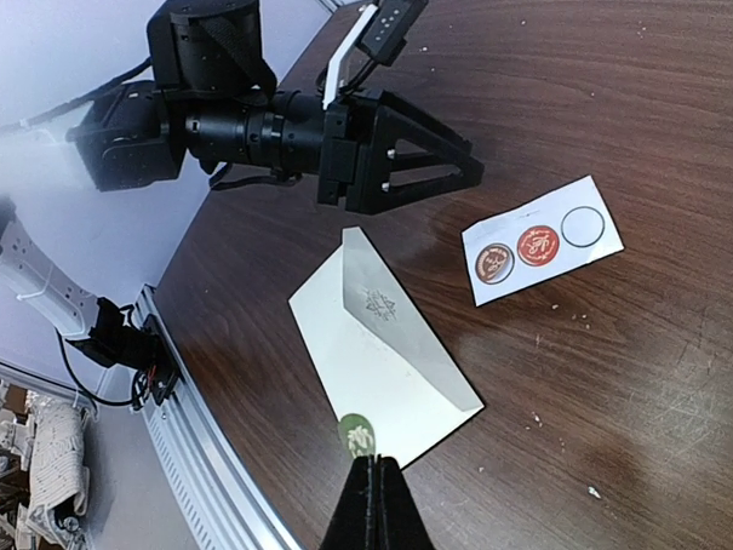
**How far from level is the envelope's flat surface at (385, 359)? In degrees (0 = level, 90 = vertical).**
1 degree.

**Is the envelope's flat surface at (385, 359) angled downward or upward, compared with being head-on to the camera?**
Upward.

